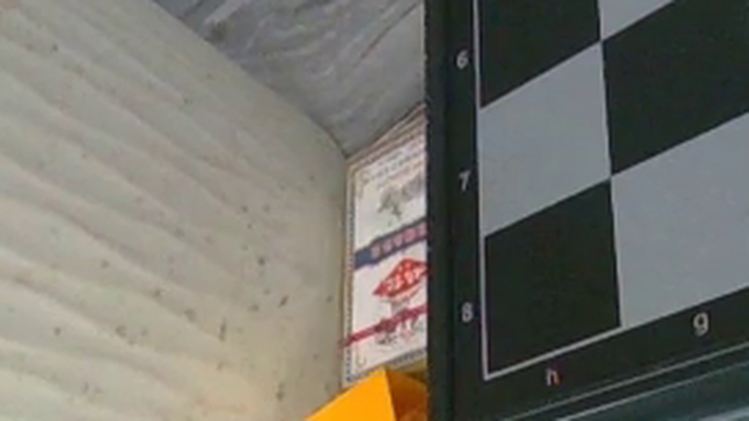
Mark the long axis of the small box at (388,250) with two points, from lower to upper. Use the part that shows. (385,383) and (391,109)
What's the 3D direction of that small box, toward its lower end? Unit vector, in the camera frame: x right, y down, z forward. x=-0.03, y=0.84, z=-0.54
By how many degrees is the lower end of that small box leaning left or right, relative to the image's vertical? left by 1 deg
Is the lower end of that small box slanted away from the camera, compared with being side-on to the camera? no
